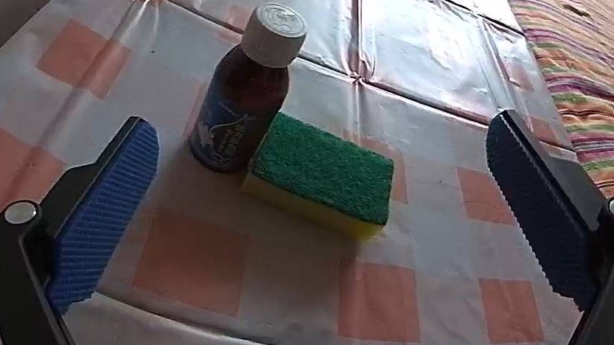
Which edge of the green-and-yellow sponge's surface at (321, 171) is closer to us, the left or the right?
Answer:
left
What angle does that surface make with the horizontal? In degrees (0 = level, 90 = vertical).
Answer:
2 degrees
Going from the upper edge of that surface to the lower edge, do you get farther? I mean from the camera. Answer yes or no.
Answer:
no
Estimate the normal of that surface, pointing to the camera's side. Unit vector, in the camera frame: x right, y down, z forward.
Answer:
(0.37, -0.55, -0.75)
